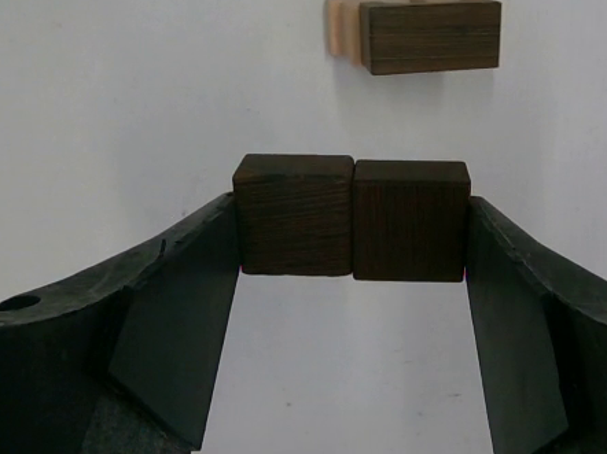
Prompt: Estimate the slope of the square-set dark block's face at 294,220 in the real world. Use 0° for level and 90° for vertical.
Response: 11 degrees

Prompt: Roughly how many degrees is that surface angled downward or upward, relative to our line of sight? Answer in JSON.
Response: {"direction": "down", "degrees": 29}

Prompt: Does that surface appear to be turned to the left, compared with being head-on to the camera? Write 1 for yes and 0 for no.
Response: 1

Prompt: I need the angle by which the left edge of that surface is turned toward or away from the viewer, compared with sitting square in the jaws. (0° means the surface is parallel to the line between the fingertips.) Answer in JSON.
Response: {"direction": "away", "degrees": 1}

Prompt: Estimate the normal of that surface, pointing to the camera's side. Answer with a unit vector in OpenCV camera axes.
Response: [-0.14, 0.48, -0.86]

